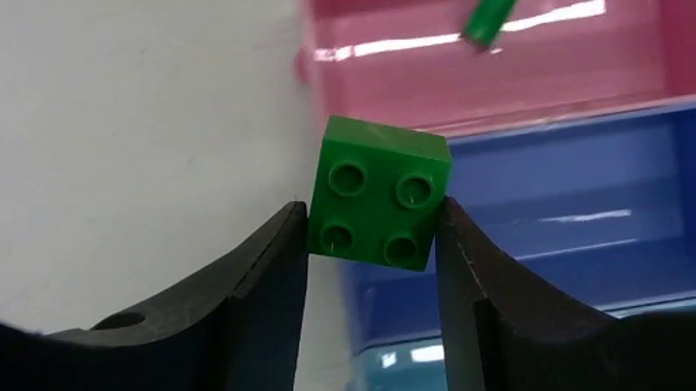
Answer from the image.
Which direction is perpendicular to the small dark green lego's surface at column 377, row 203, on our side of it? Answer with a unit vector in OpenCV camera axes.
[-0.07, 0.21, -0.98]
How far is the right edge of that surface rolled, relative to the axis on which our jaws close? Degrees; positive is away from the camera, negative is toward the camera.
1
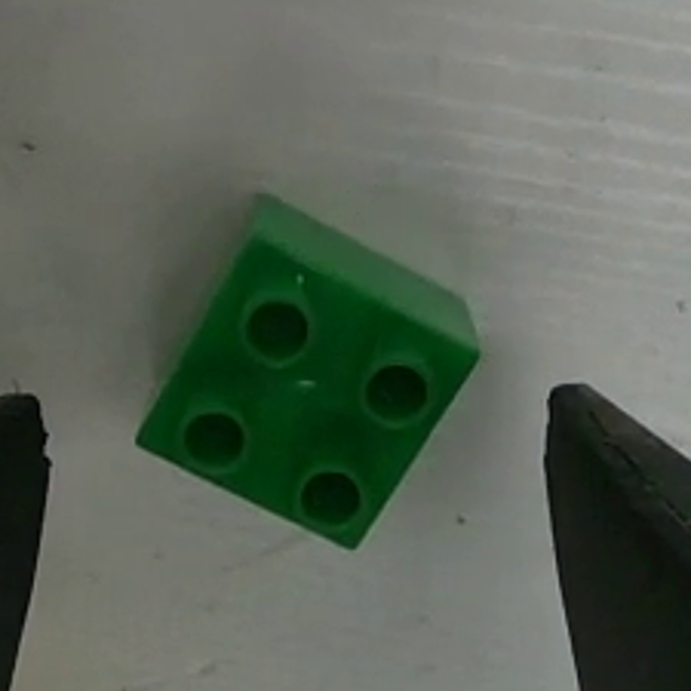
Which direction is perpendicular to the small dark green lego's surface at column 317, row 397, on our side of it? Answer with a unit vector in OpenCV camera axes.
[-0.02, 0.35, -0.94]
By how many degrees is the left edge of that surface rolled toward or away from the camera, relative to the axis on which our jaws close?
Away from the camera by 1°.
